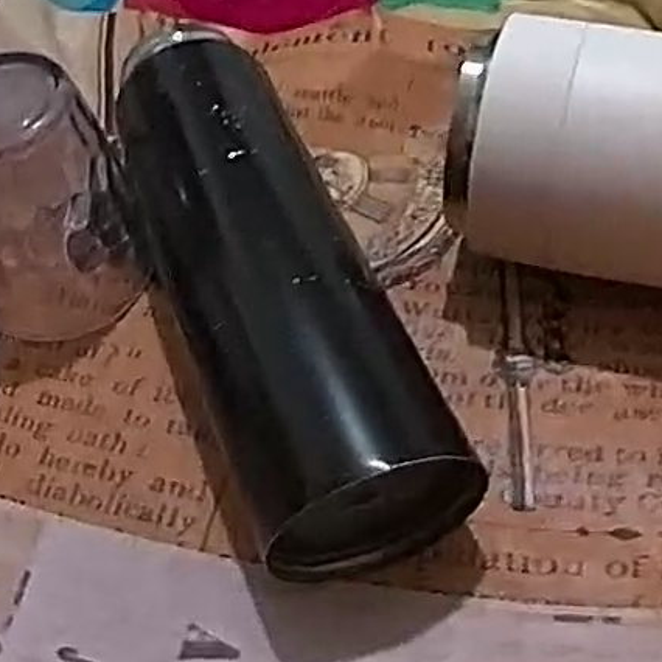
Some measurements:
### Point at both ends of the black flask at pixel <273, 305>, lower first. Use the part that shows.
<404, 561> and <153, 42>

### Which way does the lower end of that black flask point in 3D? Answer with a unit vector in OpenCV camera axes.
(0.38, 0.73, -0.57)

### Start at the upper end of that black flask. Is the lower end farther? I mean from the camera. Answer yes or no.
no

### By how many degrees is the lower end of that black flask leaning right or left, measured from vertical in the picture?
26 degrees right

